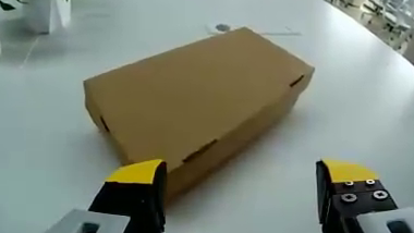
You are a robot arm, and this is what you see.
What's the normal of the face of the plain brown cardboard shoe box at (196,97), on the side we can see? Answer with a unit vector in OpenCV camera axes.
(0.10, -0.65, -0.75)

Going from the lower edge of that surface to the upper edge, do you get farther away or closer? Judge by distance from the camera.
Farther away.

